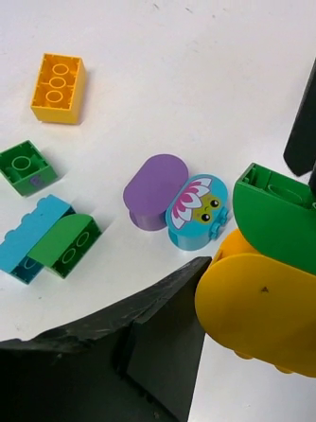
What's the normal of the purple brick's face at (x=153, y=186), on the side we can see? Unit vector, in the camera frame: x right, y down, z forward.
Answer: [-0.09, -0.44, -0.89]
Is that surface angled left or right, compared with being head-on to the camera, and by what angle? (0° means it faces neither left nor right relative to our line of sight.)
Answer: Left by 6°
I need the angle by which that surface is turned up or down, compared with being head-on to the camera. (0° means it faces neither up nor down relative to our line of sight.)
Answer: Up by 30°
